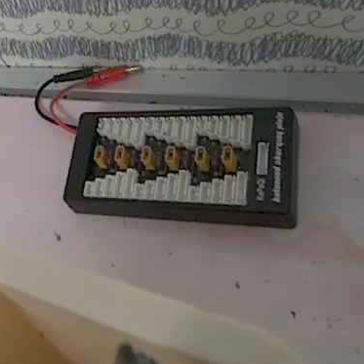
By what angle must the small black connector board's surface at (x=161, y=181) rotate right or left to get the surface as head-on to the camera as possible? Turn it 20 degrees right.
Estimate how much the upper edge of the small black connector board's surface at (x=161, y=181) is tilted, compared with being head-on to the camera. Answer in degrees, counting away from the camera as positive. 28
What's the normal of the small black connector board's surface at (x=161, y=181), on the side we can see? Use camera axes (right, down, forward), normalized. x=-0.29, y=-0.45, z=-0.84
